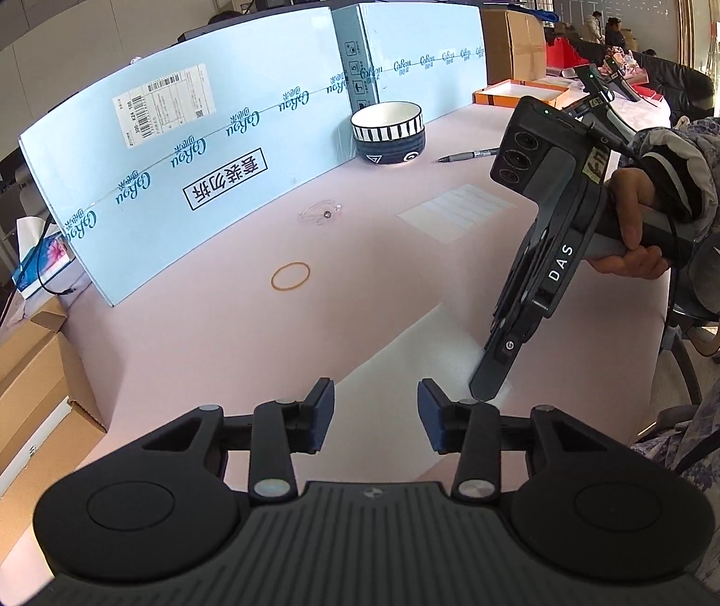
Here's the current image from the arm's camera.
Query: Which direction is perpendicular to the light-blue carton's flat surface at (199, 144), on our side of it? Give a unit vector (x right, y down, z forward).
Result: [0.65, 0.42, -0.63]
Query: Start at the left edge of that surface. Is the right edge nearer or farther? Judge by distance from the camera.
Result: Farther
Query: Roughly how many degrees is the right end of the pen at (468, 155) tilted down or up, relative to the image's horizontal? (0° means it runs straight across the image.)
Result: 9° up
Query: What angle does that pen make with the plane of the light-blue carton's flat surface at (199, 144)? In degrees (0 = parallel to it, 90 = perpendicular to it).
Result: 31°
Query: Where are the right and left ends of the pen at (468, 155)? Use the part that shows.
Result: (500, 151) and (437, 161)
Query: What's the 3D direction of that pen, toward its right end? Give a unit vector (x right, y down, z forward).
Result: [0.96, -0.27, 0.00]
